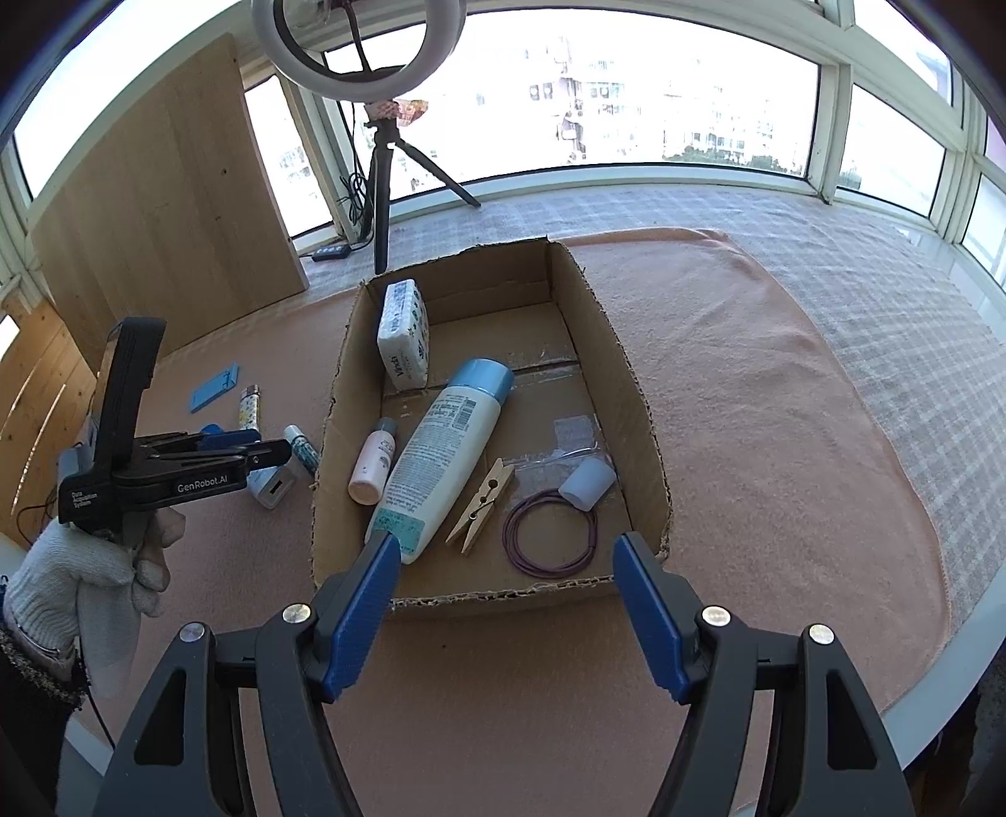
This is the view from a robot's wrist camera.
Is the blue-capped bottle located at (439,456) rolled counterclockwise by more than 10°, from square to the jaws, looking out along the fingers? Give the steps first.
Ends: upper (494,359); lower (387,554)
Axis, lower to upper (right, down, forward): (0.39, -0.76, 0.52)
Fingers: (0.00, -0.19, 0.98)
Result: no
